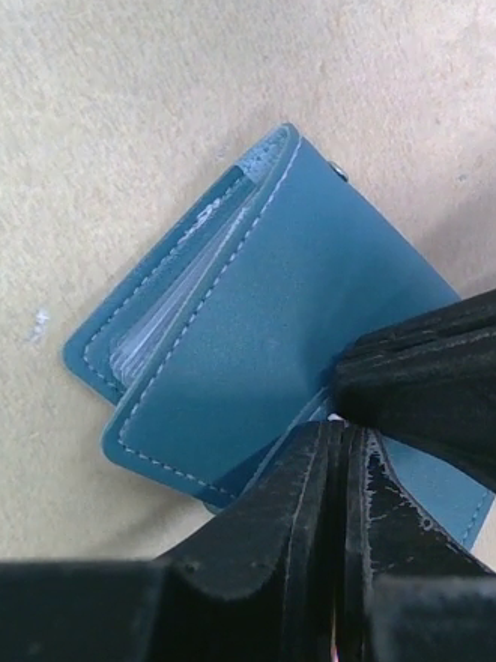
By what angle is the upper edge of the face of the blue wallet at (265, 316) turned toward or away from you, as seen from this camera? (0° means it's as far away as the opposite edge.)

Toward by 5 degrees.

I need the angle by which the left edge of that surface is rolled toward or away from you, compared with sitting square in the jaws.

Toward by 31 degrees.

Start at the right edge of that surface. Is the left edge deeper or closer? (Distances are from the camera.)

Closer.

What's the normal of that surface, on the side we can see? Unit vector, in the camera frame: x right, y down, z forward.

[0.35, 0.10, -0.93]

